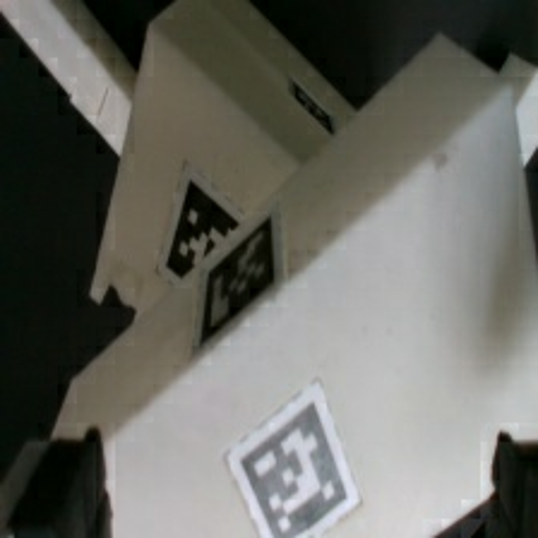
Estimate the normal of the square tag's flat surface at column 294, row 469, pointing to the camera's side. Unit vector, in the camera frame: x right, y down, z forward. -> [0.02, 0.45, -0.89]
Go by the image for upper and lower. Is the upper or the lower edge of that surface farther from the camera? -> lower
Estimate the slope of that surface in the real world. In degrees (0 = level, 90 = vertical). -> 1 deg
